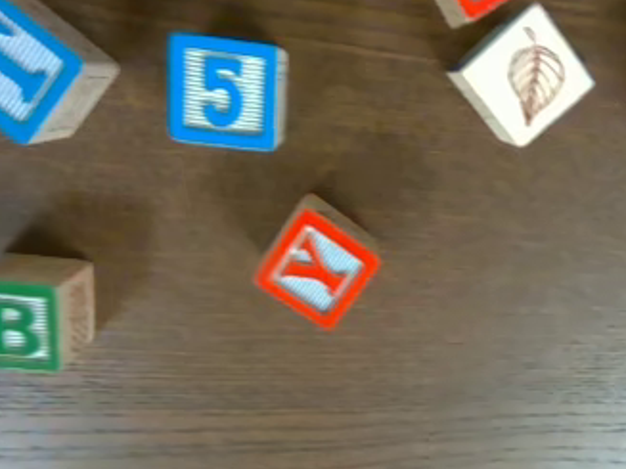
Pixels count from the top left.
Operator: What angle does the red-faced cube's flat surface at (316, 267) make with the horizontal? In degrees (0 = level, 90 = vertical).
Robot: 1°
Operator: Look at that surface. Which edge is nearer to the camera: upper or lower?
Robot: upper
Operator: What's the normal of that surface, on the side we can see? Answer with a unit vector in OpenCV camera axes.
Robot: x=-0.07, y=0.23, z=-0.97
